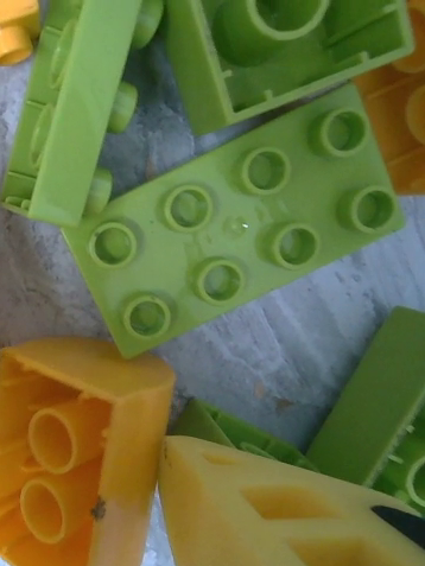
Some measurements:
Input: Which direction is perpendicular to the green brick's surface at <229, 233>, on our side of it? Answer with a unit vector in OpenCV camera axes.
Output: (0.35, 0.18, -0.92)
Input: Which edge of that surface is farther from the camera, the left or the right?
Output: the right edge
